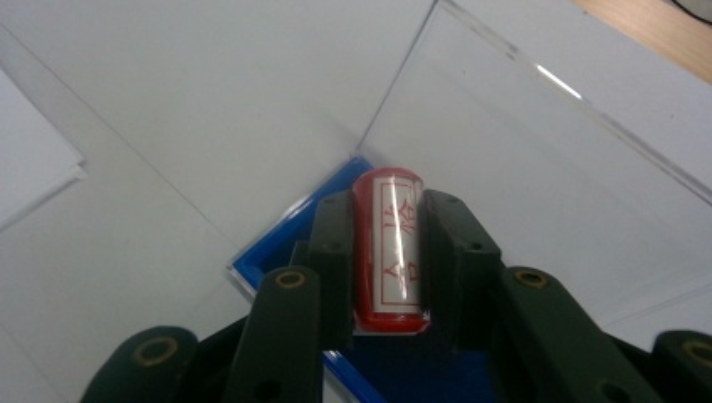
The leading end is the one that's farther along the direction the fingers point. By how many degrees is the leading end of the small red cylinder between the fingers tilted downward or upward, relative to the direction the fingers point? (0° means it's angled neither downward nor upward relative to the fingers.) up by 51 degrees
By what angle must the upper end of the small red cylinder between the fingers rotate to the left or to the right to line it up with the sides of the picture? turn it left by 2 degrees
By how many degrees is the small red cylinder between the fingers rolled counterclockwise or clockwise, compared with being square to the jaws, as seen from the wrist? CW by 5 degrees
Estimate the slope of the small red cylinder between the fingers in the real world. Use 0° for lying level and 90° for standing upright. 0 degrees
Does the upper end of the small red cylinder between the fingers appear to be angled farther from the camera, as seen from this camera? yes
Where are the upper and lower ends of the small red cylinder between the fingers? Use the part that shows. (x=390, y=168) and (x=384, y=333)
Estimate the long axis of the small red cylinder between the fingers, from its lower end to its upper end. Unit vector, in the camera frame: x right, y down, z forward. (0.07, -0.92, 0.38)
